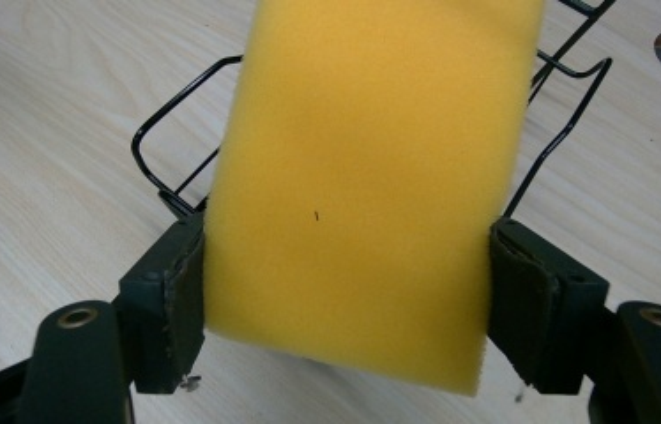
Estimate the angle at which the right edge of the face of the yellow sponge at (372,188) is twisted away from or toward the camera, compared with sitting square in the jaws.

2° toward

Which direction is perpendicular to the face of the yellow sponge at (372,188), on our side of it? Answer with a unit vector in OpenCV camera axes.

x=0.03, y=-0.01, z=-1.00

